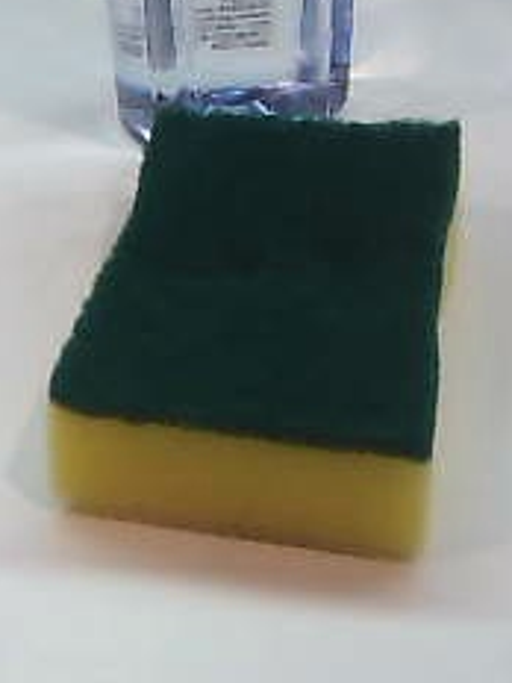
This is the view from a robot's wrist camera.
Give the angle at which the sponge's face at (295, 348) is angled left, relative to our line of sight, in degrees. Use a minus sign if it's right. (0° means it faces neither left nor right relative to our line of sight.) -3
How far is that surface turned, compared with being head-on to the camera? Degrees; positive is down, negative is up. -48
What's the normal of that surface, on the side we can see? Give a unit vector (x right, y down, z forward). (0.01, -0.74, -0.67)
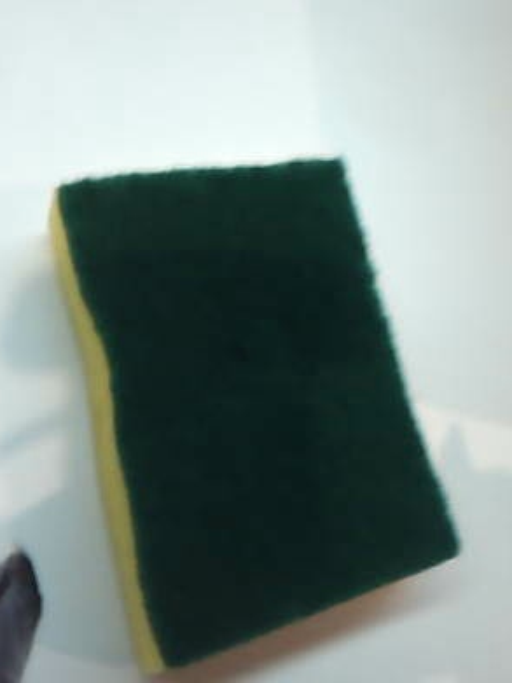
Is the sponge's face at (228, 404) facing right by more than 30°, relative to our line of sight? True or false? false
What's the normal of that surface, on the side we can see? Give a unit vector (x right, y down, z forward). (0.29, -0.25, -0.93)
